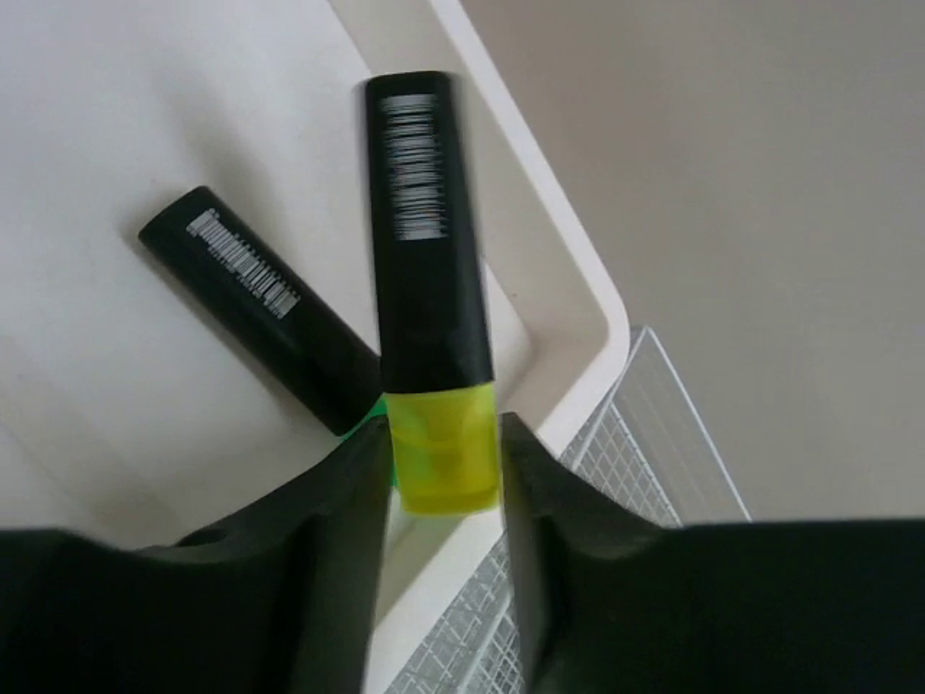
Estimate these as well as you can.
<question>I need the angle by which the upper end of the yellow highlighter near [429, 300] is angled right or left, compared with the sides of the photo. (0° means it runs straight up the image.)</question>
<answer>7° left</answer>
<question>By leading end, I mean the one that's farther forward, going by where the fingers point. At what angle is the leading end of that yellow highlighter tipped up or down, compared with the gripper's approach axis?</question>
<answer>47° up</answer>
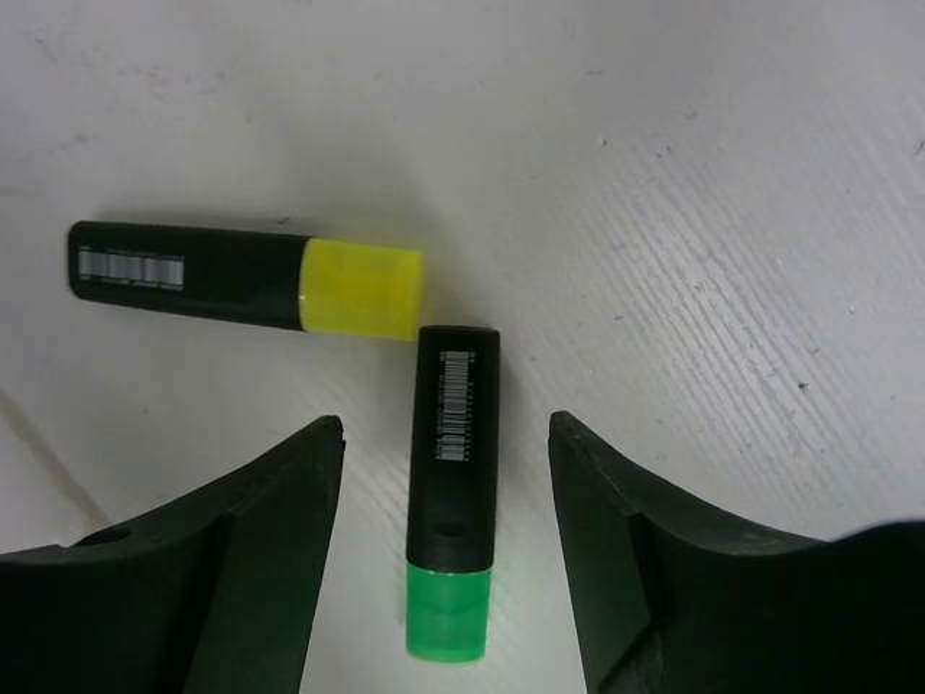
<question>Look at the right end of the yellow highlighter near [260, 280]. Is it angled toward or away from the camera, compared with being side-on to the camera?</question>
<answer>Toward</answer>
